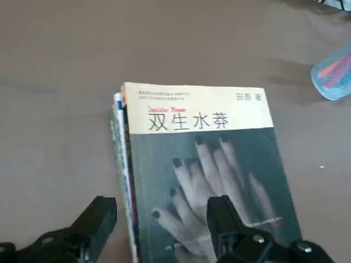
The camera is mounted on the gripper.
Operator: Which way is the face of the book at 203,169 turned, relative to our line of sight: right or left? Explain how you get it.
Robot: Normal (right, down, forward): (0.34, -0.30, -0.89)
Result: Right.
